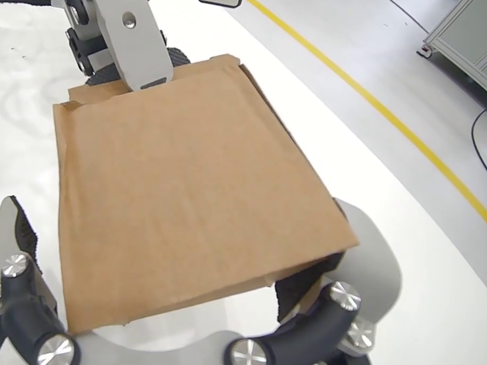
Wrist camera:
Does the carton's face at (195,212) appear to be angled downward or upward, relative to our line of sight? Up.
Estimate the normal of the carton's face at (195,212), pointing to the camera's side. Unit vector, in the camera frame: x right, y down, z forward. [0.18, -0.52, -0.84]
